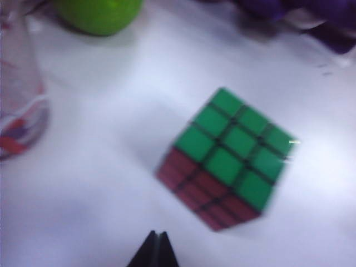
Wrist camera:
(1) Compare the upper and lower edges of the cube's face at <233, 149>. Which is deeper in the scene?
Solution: upper
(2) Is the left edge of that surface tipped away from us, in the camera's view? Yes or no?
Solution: no
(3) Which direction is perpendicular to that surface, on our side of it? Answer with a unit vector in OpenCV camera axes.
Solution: [0.25, -0.48, -0.84]
